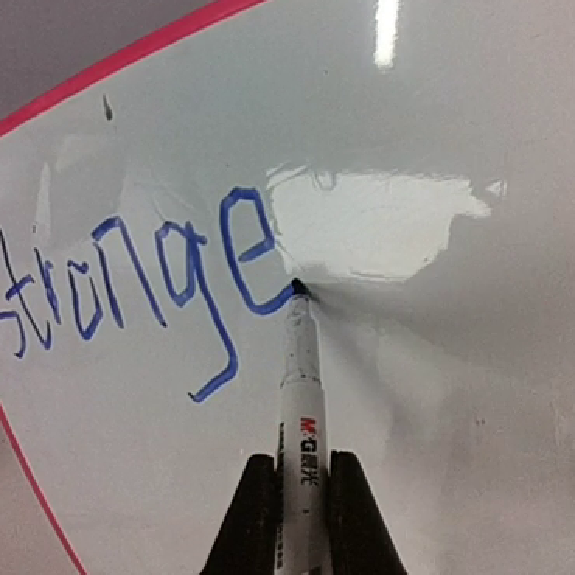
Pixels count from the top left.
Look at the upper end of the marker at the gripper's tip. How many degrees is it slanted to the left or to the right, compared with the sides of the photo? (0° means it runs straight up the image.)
1° to the left

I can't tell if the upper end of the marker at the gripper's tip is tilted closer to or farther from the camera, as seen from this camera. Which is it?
farther from the camera

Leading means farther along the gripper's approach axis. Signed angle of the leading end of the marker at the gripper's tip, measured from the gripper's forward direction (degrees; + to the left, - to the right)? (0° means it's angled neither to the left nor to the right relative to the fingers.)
1

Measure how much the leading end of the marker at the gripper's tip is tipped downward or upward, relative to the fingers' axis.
7° downward

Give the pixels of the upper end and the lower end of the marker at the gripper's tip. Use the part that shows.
<300, 280> and <304, 574>

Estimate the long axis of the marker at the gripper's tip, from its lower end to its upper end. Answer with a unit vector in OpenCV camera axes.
(0.02, -0.48, 0.88)

